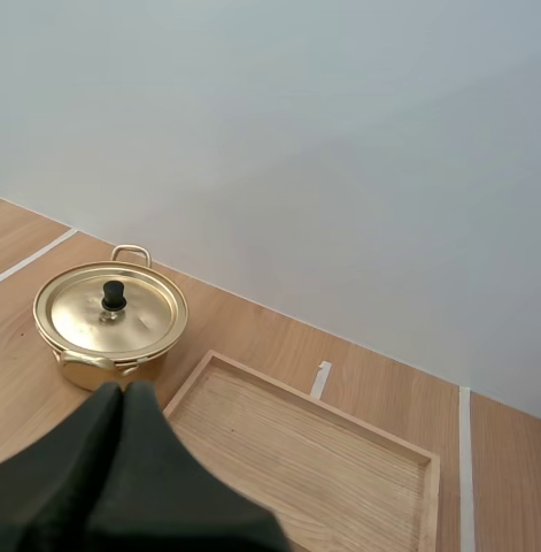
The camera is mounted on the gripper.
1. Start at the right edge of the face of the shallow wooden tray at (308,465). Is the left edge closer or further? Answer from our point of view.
Closer
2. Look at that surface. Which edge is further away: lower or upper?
Upper
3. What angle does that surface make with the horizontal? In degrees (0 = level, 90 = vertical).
1 degree
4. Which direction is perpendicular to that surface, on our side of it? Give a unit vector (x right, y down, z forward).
(0.22, -0.80, -0.55)
